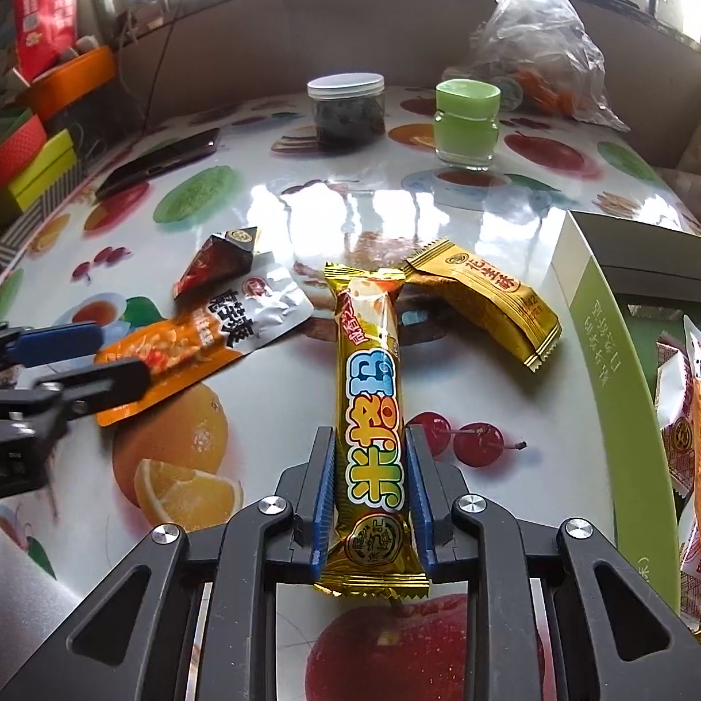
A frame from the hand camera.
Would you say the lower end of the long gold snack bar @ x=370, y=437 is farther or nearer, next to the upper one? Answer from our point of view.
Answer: nearer
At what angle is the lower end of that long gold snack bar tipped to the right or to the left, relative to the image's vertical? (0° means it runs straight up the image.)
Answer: right by 2°
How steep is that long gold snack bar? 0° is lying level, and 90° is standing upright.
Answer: 2°
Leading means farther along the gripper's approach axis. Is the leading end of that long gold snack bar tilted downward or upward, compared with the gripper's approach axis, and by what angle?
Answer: up by 43°
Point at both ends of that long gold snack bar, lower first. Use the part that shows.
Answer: x=375, y=600 and x=365, y=272
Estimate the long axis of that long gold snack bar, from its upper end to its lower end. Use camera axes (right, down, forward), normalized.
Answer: x=0.00, y=0.85, z=-0.52
